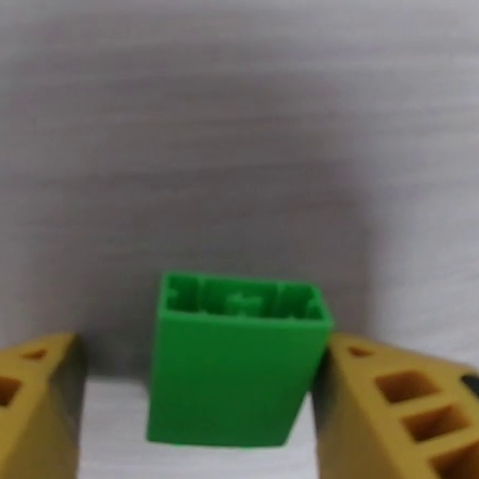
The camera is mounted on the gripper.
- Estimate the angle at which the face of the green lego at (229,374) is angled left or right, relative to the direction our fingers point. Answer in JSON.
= {"direction": "left", "degrees": 2}
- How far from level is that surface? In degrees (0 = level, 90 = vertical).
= 3 deg
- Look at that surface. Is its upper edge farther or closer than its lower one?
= Closer
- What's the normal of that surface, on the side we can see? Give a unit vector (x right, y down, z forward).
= (0.09, 0.40, -0.91)
